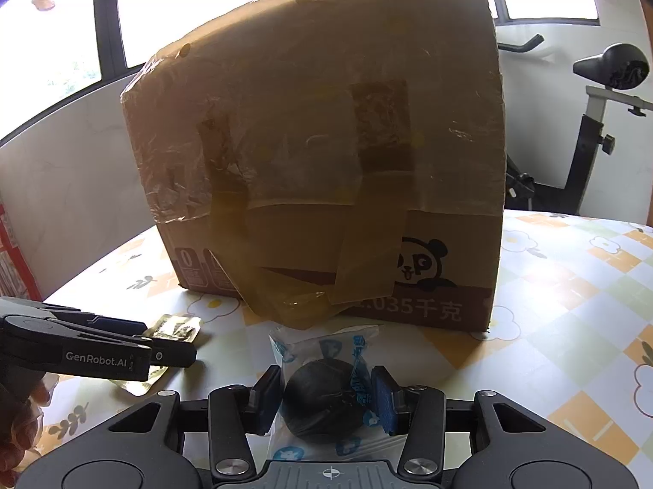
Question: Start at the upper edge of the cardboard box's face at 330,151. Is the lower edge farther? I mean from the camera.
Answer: yes

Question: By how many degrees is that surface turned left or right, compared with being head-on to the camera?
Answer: left by 23°

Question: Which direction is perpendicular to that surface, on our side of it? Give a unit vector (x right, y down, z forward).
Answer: [-0.39, 0.44, -0.81]

